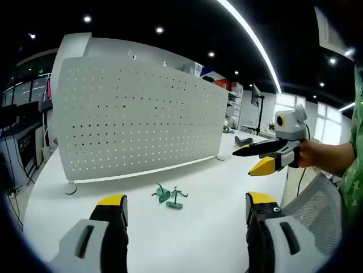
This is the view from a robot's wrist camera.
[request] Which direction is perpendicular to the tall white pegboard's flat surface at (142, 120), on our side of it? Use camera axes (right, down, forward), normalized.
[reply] [0.59, 0.26, -0.76]
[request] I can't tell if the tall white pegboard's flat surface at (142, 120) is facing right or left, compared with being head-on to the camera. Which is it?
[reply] Right
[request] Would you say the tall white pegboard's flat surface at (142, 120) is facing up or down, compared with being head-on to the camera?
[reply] Down
